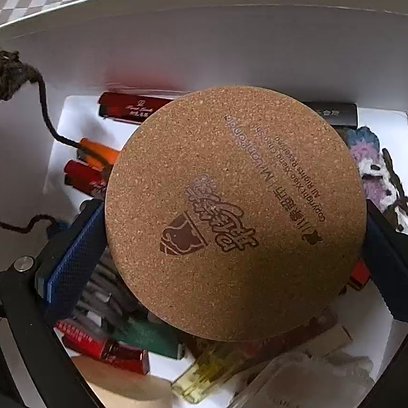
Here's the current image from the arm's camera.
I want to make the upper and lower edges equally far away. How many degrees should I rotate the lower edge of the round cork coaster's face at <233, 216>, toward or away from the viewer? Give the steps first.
Normal (right, down, forward): (-0.15, 0.01, -0.99)
Result: turn it 3° toward the viewer
